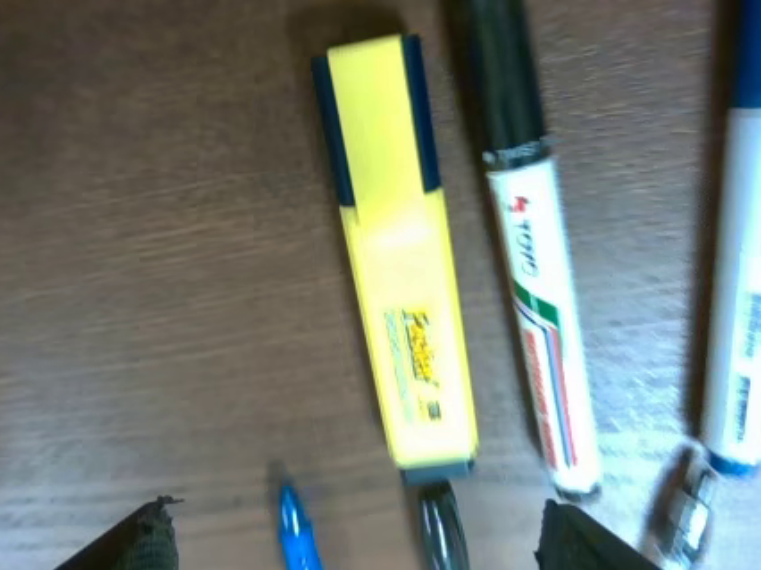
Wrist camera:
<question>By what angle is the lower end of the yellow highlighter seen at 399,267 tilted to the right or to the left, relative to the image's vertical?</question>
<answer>To the right by 10 degrees</answer>
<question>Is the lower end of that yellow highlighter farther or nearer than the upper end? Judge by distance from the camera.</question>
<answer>Farther</answer>
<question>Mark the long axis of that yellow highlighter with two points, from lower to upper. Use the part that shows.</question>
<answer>439,480 and 358,42</answer>
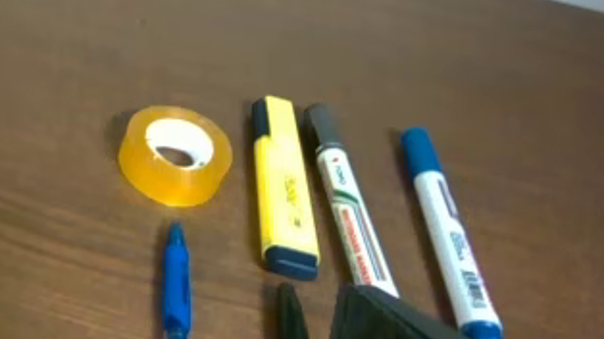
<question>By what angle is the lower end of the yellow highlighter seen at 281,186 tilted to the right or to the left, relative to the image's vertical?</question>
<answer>To the right by 7 degrees</answer>
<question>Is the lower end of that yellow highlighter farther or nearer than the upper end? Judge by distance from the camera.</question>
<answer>Nearer</answer>
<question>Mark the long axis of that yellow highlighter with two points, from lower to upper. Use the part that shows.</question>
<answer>294,280 and 269,96</answer>
